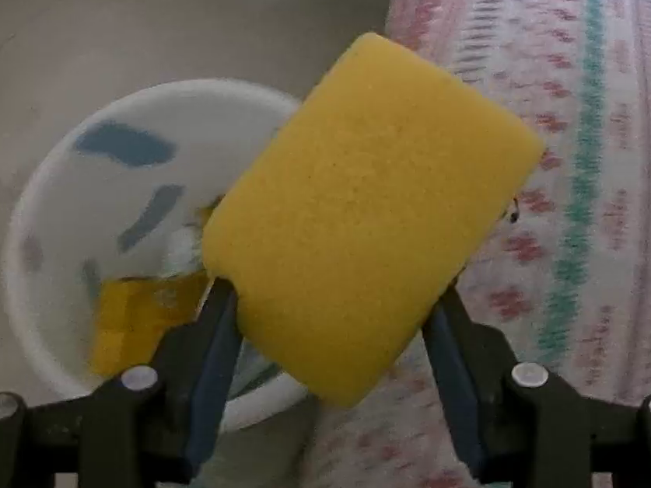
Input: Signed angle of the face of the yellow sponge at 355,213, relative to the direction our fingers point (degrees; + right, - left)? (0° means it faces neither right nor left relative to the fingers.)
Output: -6
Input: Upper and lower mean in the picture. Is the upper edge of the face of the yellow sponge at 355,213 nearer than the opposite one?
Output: nope
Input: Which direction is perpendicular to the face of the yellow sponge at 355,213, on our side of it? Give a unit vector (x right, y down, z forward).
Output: (-0.08, -0.17, -0.98)
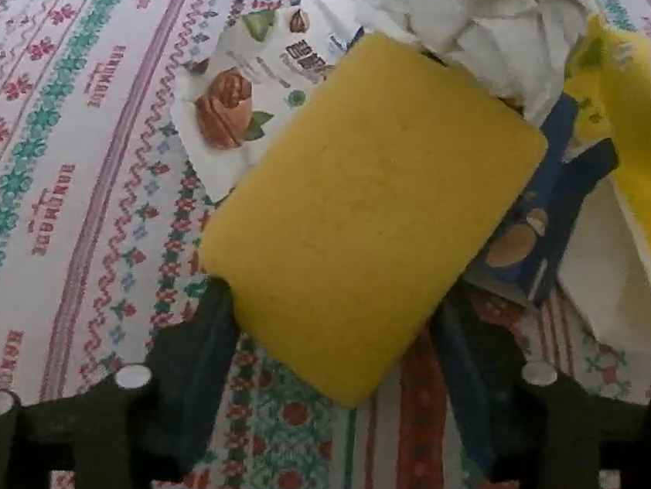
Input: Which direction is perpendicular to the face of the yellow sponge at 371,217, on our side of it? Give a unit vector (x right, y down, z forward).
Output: (-0.13, -0.06, -0.99)
